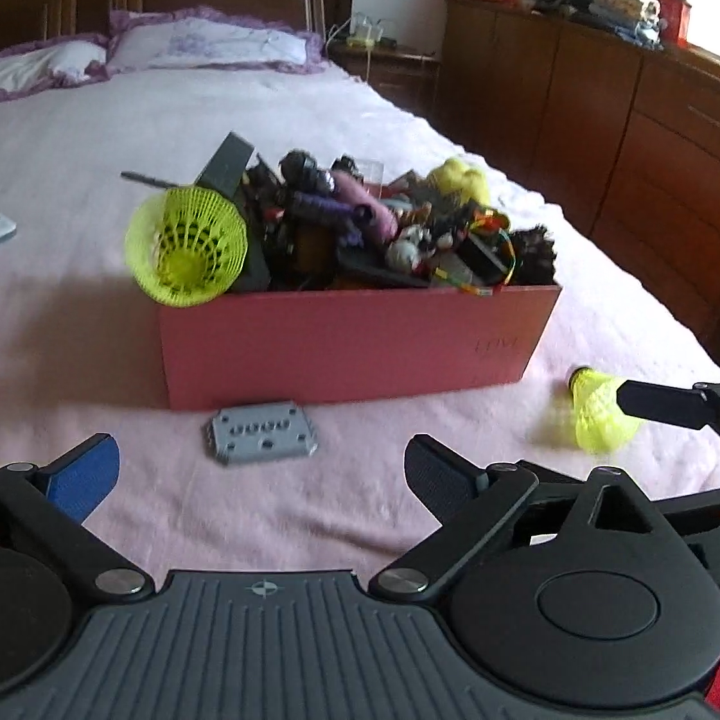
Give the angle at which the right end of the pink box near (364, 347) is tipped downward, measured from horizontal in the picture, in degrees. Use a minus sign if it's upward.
-3
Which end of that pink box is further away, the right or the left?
right
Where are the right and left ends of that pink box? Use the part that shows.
(565, 335) and (161, 356)
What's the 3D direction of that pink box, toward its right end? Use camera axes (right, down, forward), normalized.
x=0.95, y=-0.05, z=0.32
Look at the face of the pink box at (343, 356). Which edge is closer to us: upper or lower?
upper
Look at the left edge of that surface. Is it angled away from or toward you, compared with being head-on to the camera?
toward
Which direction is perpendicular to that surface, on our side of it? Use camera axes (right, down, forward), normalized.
x=0.27, y=0.67, z=-0.69
